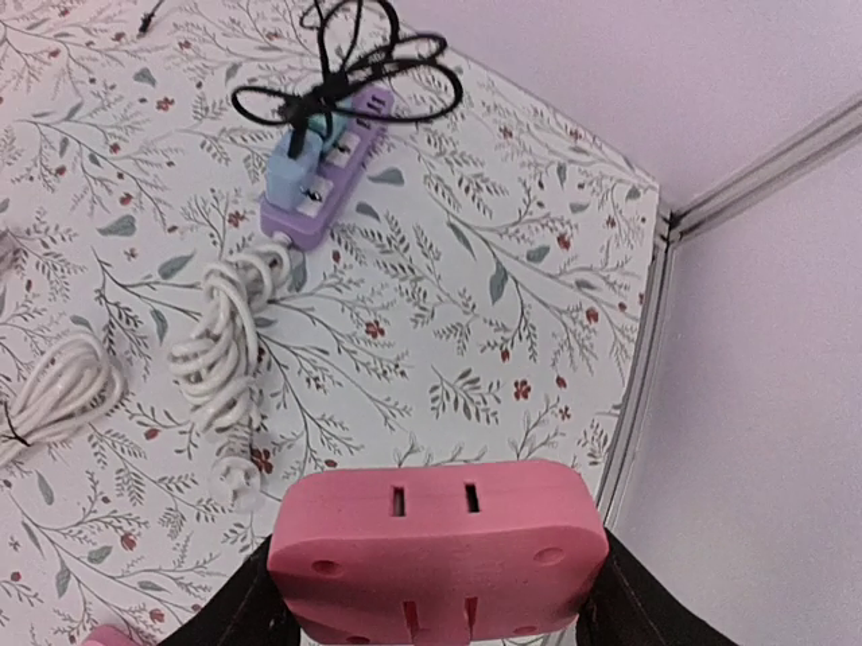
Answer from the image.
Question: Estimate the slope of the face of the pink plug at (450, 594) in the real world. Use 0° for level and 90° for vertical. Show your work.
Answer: Normal (right, down, forward): (0.06, 0.40, -0.92)
Up: (0.31, -0.26, -0.92)
Result: 41°.

